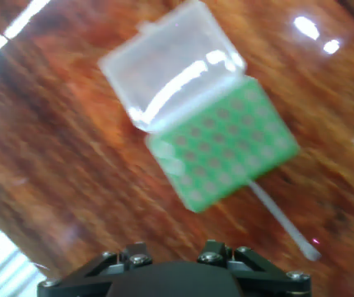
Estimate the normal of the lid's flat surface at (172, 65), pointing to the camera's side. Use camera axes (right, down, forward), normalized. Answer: (-0.05, 0.02, -1.00)
